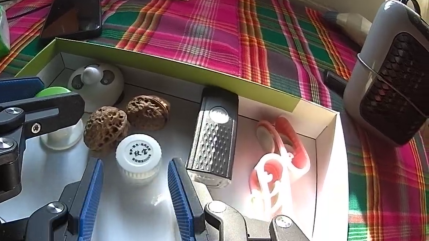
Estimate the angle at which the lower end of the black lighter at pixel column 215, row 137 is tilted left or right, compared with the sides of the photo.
9° left.

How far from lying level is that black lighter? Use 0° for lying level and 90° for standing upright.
1°.

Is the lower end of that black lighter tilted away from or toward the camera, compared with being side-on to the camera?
Toward.

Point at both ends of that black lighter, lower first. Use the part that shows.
column 205, row 186 and column 221, row 87

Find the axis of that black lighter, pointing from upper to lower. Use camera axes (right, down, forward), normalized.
[-0.12, 0.78, -0.61]

